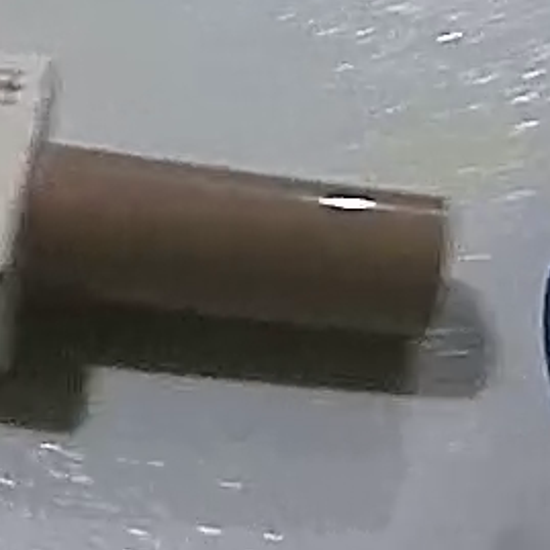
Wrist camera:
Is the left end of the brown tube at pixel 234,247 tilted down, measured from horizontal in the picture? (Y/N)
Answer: N
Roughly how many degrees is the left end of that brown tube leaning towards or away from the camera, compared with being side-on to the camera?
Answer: 1° towards
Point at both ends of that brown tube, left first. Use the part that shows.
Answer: 26,210 and 443,278
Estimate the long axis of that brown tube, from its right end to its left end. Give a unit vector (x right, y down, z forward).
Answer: (-0.99, -0.16, -0.04)
